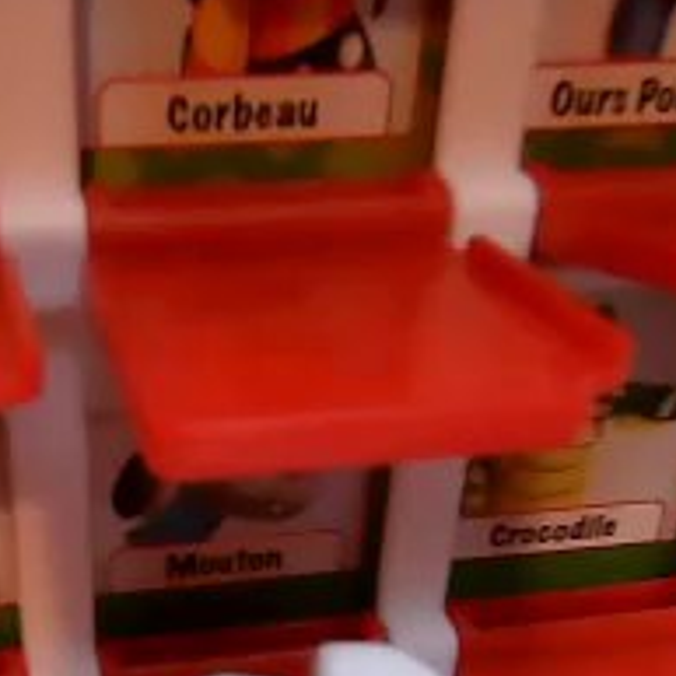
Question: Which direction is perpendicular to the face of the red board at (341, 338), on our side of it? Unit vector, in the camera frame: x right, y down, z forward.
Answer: [0.04, -0.96, -0.29]

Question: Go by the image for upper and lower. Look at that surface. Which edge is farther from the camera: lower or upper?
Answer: Upper.

